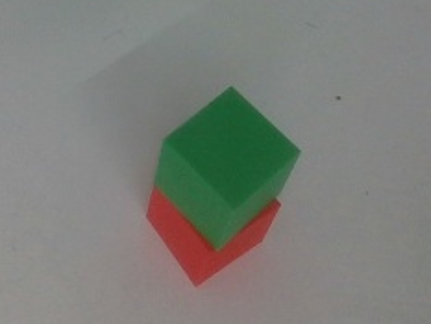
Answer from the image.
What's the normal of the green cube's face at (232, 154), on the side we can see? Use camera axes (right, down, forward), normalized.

(0.13, -0.45, -0.88)

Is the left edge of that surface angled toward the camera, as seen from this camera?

Yes

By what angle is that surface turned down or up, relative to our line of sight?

Up by 28°

